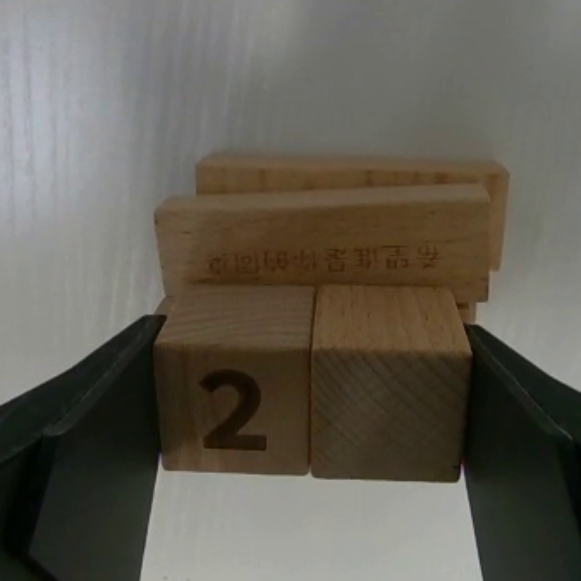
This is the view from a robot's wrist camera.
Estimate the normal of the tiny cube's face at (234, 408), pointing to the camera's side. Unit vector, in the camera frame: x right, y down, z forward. x=-0.09, y=0.36, z=-0.93
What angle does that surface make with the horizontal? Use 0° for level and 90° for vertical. 2°
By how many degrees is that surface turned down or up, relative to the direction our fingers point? up by 31°
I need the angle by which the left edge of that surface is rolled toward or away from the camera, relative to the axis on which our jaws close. away by 4°
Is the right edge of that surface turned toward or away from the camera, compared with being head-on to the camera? toward
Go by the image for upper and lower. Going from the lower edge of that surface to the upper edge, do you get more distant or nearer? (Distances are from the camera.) nearer
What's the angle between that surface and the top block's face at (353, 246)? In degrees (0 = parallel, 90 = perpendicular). 1°
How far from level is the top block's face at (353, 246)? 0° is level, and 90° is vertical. 2°
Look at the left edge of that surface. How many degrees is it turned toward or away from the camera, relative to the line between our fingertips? away by 3°
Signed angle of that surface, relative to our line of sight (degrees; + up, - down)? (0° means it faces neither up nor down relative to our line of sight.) -17
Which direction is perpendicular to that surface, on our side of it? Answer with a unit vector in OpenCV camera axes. x=-0.08, y=0.36, z=-0.93
